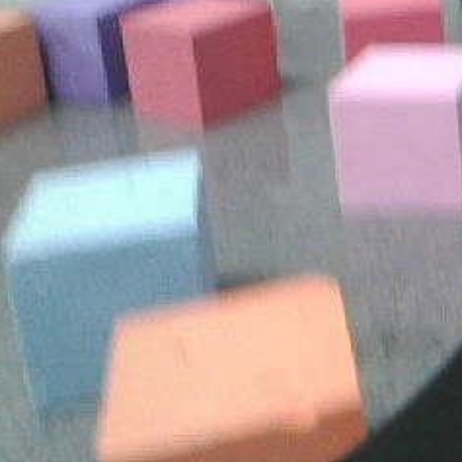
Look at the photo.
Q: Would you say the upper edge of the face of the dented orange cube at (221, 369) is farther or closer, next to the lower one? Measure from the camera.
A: Farther.
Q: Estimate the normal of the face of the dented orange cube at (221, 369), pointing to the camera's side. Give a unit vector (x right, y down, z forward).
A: [-0.15, -0.88, -0.46]
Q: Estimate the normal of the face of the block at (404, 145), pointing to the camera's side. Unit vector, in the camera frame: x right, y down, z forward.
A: [-0.42, 0.47, -0.78]
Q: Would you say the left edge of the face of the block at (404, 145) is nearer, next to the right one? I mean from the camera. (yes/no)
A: No.
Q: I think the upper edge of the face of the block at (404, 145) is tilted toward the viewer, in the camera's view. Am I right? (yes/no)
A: Yes.
